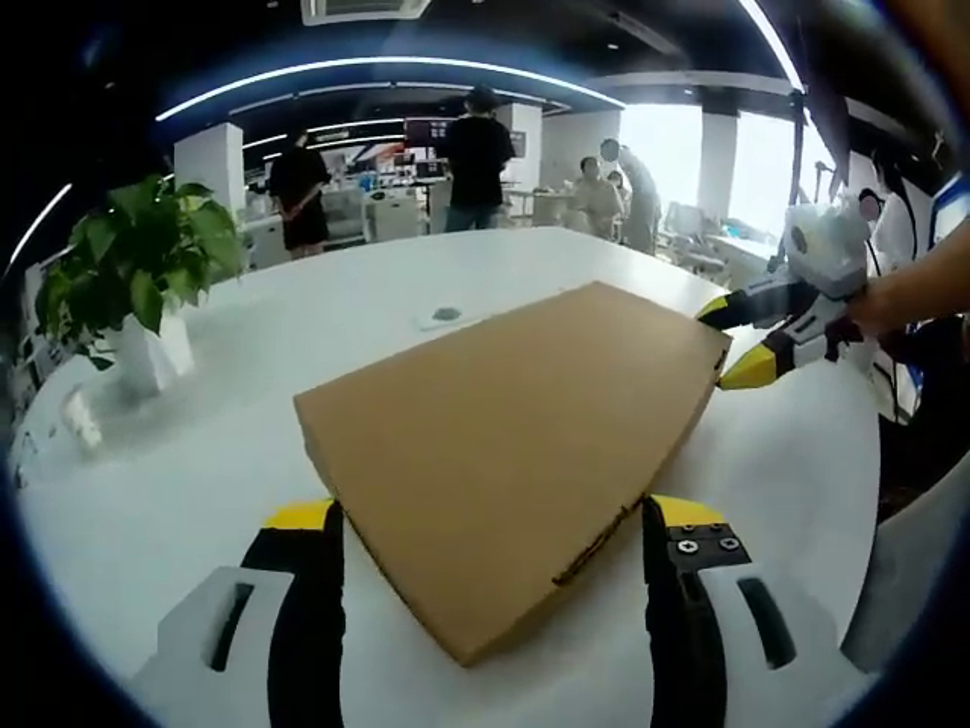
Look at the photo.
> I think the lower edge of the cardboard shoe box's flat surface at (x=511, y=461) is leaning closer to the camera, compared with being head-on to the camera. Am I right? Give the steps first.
Normal (right, down, forward): x=0.02, y=-0.82, z=-0.57
Result: Yes
